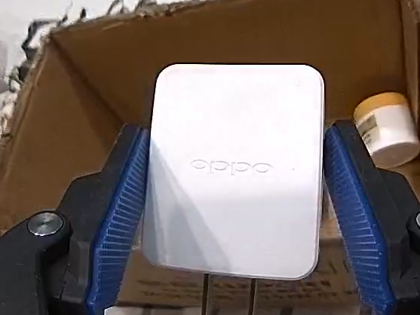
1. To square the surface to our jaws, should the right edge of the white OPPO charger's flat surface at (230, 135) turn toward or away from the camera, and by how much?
turn it away from the camera by 8 degrees
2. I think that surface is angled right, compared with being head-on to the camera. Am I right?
no
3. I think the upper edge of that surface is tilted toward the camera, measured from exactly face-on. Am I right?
no
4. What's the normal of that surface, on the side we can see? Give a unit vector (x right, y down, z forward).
x=-0.18, y=-0.23, z=-0.96
